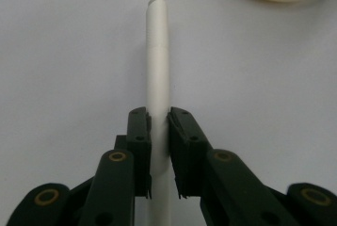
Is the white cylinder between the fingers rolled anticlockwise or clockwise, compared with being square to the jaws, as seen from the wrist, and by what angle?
Anticlockwise by 1°
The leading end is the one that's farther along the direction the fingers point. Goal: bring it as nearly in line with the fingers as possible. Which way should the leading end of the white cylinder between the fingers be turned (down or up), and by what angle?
Turn it down by 64°
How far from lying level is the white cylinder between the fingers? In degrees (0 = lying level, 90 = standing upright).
3°
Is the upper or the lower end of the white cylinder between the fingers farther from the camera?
Upper
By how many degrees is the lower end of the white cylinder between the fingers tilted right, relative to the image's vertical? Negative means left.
2
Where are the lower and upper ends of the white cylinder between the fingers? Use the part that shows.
(162, 225) and (155, 0)
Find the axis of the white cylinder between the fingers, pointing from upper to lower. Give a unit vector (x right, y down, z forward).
x=0.04, y=0.99, z=-0.15
